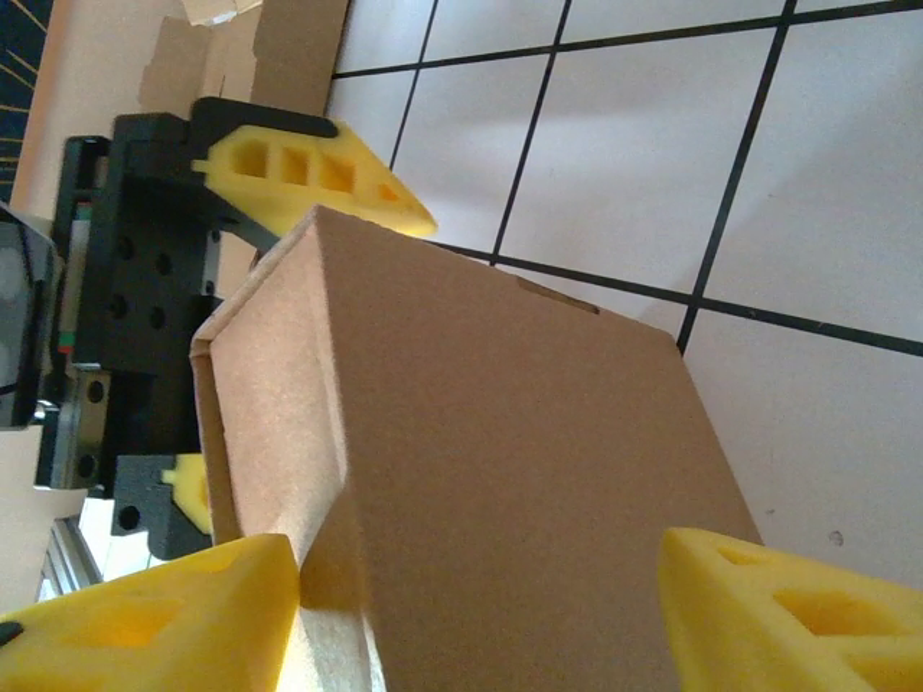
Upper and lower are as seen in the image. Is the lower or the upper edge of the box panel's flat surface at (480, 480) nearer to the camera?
The lower edge
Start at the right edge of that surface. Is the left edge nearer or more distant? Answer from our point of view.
Nearer
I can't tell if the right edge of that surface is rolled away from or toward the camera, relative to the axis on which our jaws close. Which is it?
Away from the camera
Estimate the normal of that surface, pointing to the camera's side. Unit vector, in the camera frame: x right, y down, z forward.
x=0.68, y=-0.44, z=-0.58
